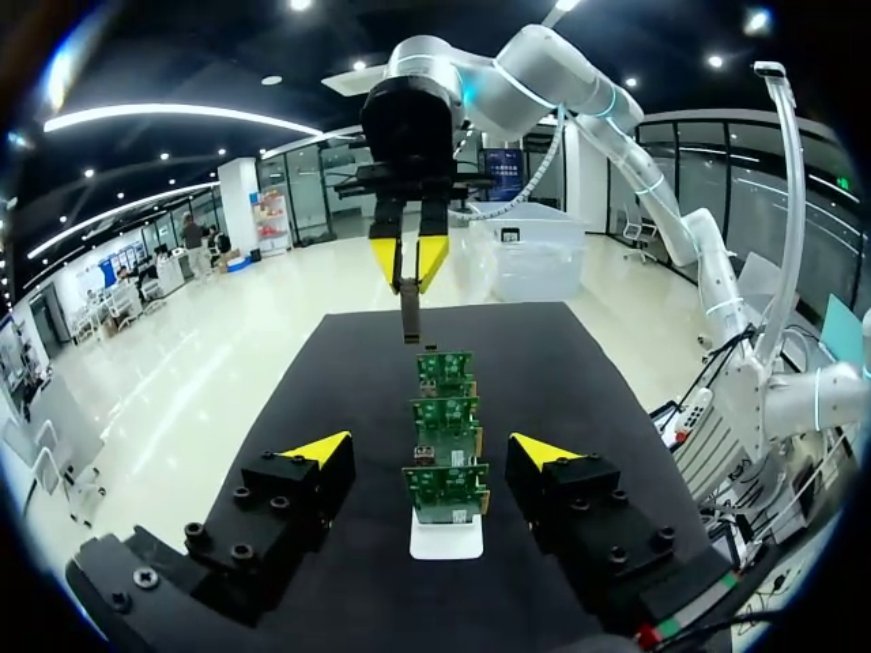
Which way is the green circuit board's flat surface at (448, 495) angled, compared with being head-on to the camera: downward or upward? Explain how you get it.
Normal (right, down, forward): (0.01, 0.47, -0.88)
Result: Downward
